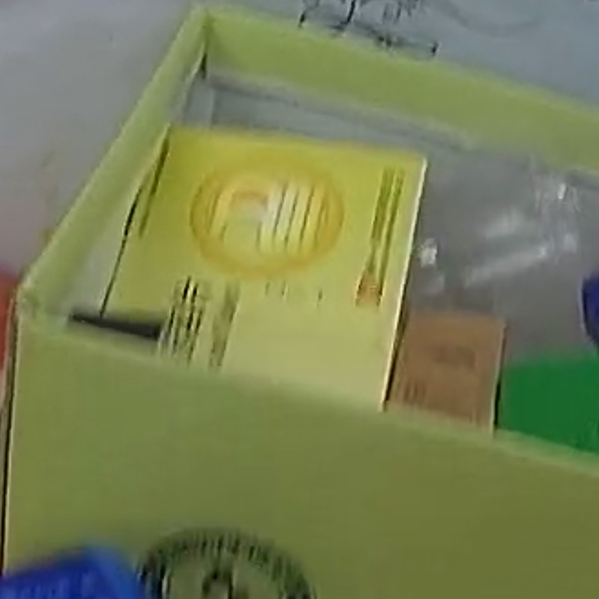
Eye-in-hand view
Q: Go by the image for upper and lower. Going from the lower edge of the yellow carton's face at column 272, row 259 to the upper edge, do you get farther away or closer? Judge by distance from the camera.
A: Farther away.
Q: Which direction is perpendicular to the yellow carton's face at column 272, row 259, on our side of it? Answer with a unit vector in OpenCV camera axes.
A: (-0.02, -0.51, -0.86)
